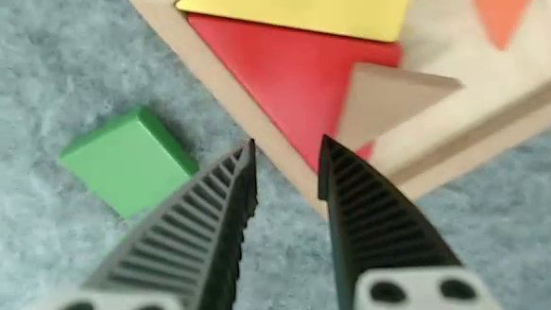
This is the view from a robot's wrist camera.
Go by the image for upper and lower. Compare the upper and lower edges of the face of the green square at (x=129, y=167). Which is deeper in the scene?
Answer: Lower.
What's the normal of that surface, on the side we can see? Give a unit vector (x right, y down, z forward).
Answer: [-0.06, 0.61, -0.79]
